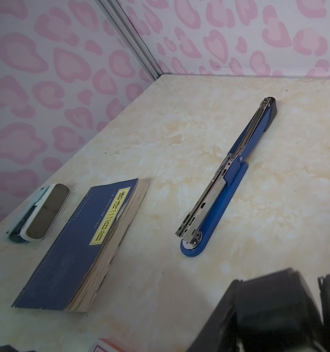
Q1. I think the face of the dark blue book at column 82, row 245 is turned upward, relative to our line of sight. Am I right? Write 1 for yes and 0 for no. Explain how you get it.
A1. Normal (right, down, forward): [-0.64, -0.56, -0.53]
Result: 1

